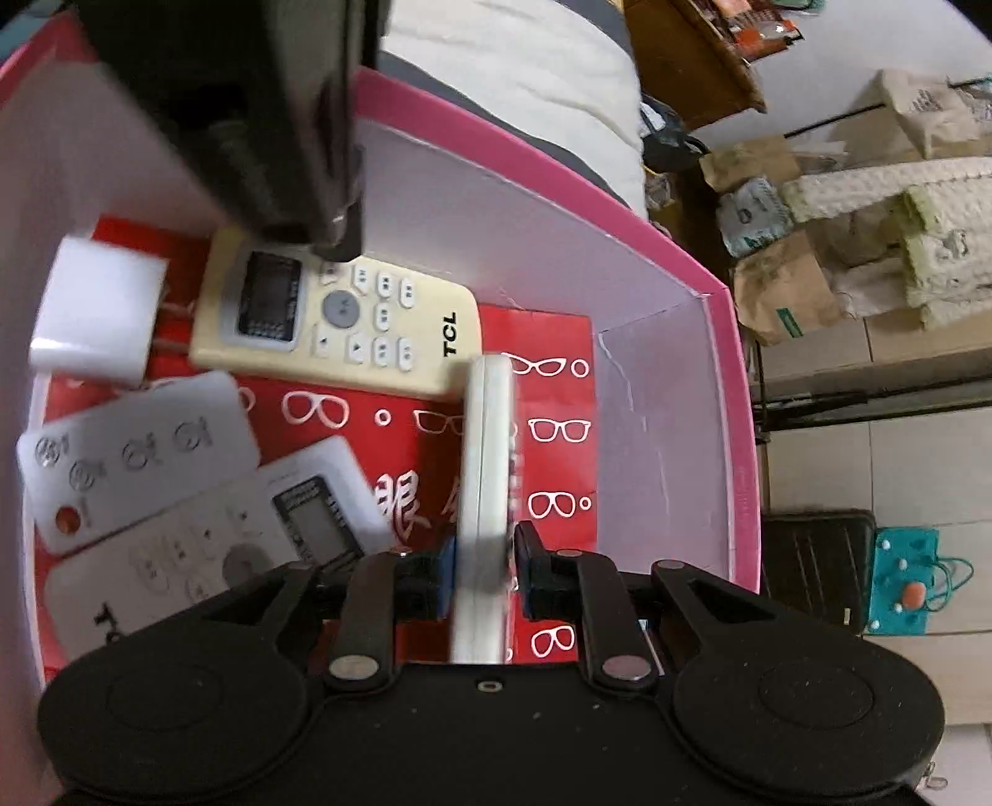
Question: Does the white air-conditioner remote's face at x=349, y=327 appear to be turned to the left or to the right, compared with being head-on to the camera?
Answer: to the right

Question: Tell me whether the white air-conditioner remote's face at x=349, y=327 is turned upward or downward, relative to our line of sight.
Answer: upward

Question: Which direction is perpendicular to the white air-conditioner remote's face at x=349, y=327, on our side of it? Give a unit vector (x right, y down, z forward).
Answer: [0.64, -0.11, -0.76]

